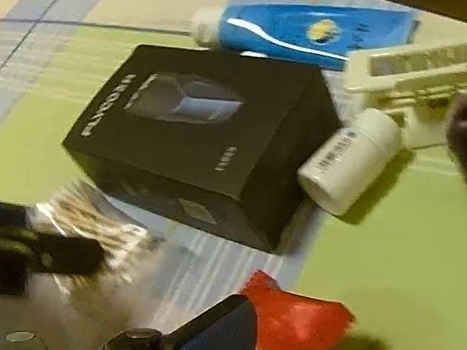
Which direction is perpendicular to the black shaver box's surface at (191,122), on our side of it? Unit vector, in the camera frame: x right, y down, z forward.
[-0.38, -0.58, -0.72]
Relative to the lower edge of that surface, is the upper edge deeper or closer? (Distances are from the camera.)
deeper
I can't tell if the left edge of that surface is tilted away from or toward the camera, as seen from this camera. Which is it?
away
